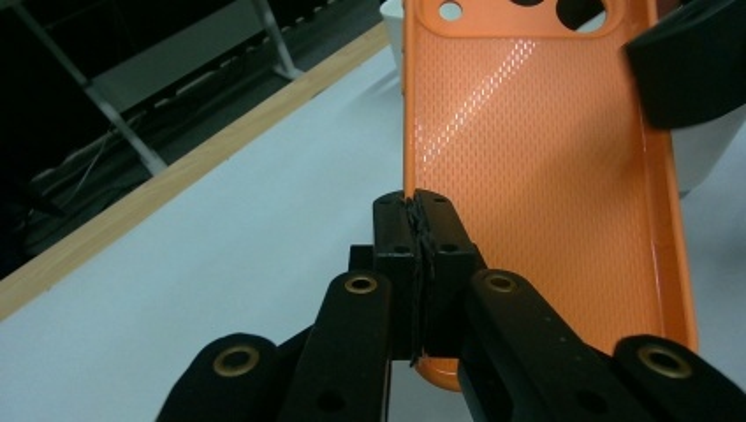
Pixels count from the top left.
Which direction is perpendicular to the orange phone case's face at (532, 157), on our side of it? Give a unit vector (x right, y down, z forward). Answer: (0.02, -0.18, -0.98)
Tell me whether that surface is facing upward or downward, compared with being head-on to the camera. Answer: up
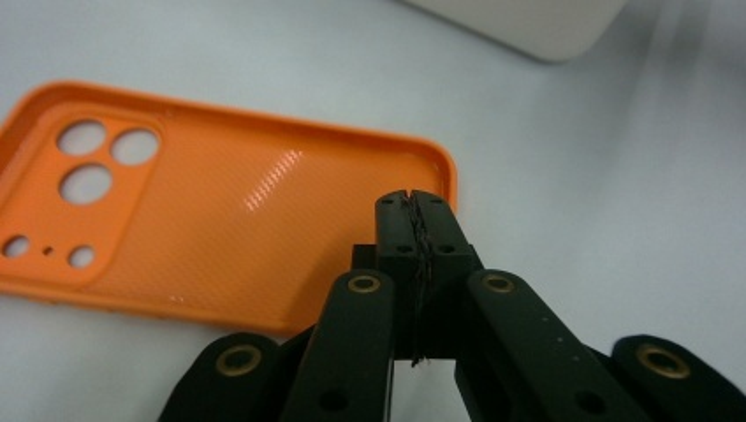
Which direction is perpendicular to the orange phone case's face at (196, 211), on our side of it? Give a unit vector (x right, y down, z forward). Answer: (0.09, -0.45, -0.89)
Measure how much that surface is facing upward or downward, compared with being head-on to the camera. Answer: 28 deg up
